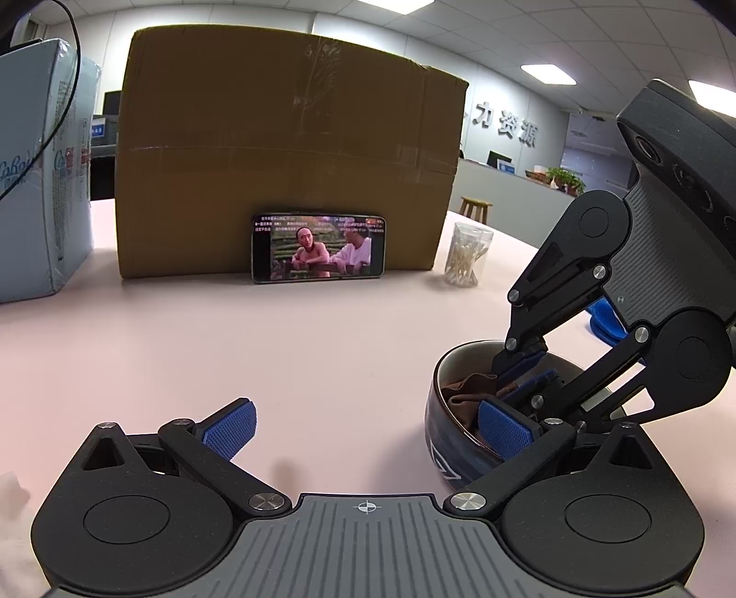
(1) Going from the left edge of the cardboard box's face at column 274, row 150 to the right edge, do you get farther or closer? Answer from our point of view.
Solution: farther
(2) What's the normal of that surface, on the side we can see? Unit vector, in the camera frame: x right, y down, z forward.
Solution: [0.42, 0.41, -0.81]
